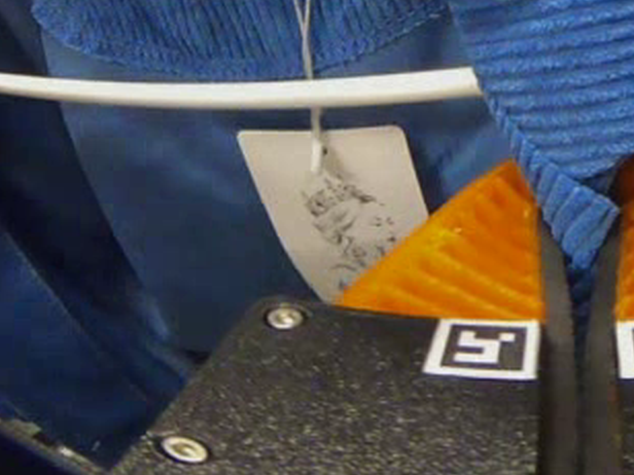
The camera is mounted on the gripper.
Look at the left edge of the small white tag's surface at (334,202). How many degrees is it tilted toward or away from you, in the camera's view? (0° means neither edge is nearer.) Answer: Away from me by 21 degrees.
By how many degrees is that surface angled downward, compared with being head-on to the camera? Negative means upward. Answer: 33
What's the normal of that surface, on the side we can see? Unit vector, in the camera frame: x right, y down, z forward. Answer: [-0.33, 0.57, -0.75]
